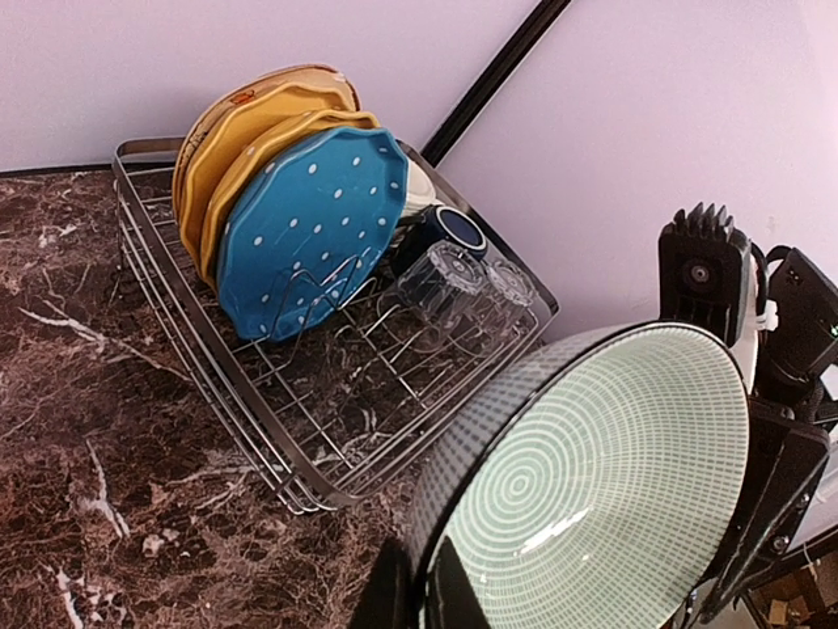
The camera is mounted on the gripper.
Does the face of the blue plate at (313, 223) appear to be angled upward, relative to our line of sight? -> No
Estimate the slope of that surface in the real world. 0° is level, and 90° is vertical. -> 76°
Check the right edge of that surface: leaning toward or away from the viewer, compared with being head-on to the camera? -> Away from the viewer
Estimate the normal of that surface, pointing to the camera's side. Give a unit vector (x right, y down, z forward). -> x=0.76, y=0.58, z=-0.30
